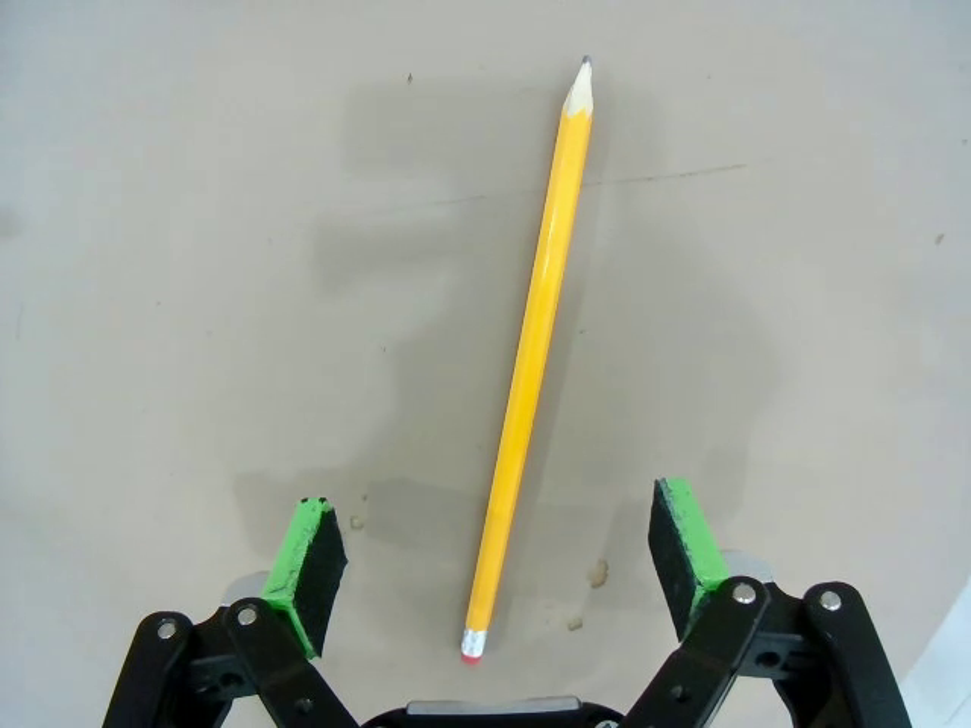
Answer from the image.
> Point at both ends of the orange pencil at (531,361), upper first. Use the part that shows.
(586,59) and (467,662)
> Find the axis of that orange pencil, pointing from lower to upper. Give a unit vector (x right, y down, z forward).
(0.16, -0.95, -0.28)
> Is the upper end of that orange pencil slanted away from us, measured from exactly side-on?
nope
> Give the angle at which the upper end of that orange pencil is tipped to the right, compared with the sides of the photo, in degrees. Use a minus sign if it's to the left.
11
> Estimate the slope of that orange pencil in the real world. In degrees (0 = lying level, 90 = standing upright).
0°
